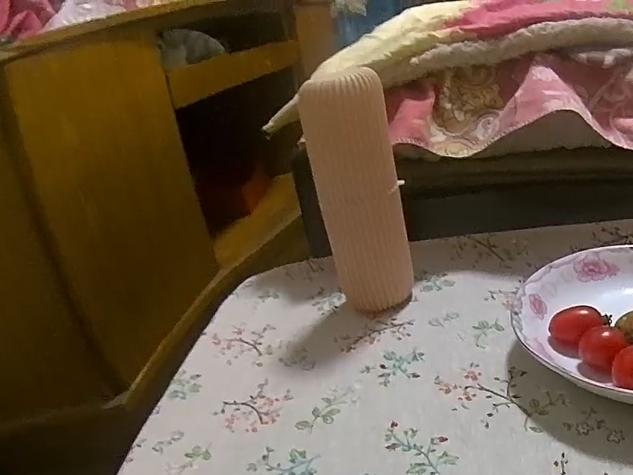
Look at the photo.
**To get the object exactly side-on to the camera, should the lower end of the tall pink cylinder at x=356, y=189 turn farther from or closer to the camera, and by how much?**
turn it closer to the camera by 18 degrees

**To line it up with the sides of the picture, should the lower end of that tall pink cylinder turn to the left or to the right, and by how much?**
turn it left by 10 degrees

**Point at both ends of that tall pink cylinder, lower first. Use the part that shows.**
x=381, y=313 and x=336, y=66

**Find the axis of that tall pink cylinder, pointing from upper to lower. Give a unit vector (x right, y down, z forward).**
x=0.24, y=0.90, z=0.35

